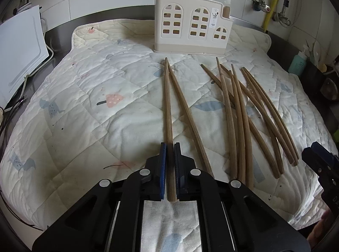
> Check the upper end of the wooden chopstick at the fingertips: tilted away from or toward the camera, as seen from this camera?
away from the camera
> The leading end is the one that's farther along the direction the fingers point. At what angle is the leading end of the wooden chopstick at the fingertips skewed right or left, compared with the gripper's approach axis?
3° left
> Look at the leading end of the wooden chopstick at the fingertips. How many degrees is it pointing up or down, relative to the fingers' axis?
33° up
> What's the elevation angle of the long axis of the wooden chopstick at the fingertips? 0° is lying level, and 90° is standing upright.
0°
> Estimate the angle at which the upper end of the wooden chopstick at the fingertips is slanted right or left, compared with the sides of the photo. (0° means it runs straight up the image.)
3° left
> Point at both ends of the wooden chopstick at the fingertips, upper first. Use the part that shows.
(166, 57) and (172, 201)
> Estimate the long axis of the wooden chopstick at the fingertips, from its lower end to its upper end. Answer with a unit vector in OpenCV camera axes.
[-0.04, -0.81, 0.59]
